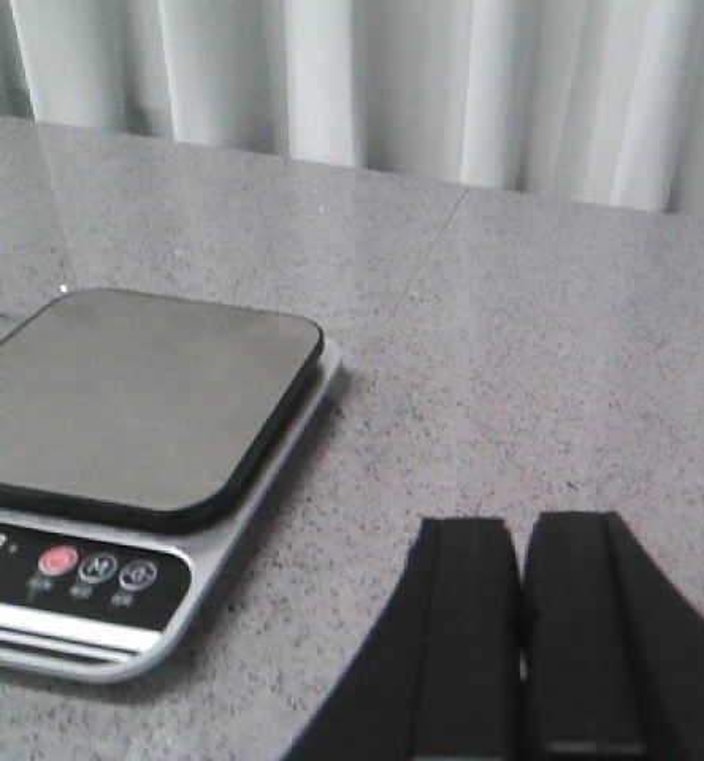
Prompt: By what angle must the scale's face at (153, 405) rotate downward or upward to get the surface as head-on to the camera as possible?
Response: turn it 53° down

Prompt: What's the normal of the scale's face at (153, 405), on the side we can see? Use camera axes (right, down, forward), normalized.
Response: (-0.02, -0.81, -0.59)

